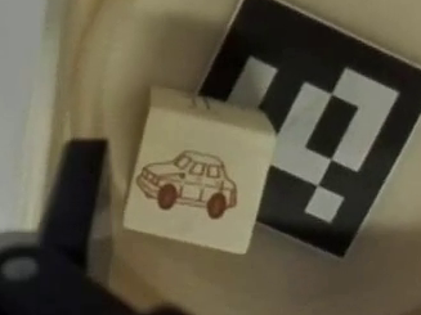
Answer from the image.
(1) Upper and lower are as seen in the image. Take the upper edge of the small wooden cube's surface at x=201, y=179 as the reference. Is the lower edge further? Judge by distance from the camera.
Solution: Yes.
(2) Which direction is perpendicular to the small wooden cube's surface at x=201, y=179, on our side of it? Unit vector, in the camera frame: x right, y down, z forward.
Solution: (0.00, 0.30, -0.95)
